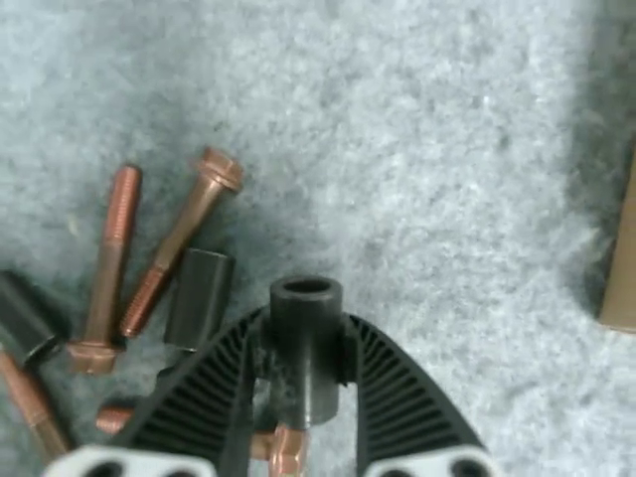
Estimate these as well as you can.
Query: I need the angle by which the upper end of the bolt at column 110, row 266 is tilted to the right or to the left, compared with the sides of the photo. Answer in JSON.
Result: {"direction": "right", "degrees": 11}
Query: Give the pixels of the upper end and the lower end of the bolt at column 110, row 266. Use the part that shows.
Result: column 129, row 166 and column 90, row 373
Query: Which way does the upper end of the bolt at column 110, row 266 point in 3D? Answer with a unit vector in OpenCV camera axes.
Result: (0.11, -0.98, 0.16)
